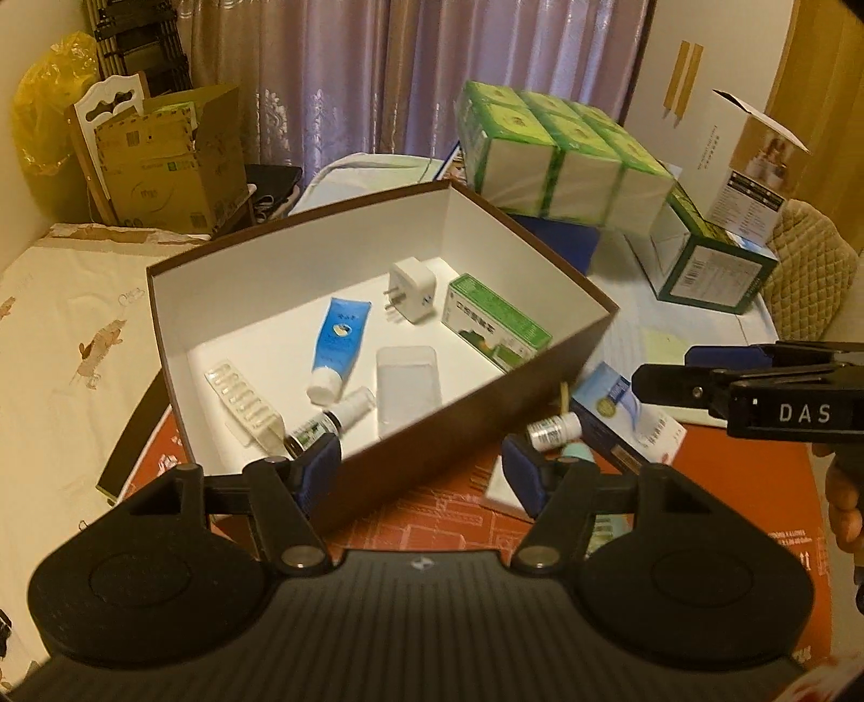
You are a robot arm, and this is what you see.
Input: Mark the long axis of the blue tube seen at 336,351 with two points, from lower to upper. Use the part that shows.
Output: 321,406 and 352,296
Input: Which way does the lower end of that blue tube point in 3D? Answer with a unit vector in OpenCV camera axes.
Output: x=0.01, y=0.63, z=-0.78
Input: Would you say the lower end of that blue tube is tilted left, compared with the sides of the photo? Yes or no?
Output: Yes.
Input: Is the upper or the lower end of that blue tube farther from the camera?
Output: The upper end.
